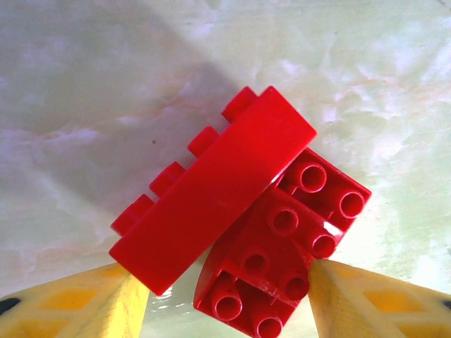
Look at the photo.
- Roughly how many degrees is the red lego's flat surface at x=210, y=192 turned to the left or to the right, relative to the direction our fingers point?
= 4° right
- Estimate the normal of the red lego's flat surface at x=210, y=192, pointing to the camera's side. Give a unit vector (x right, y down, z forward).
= (0.04, 0.04, -1.00)
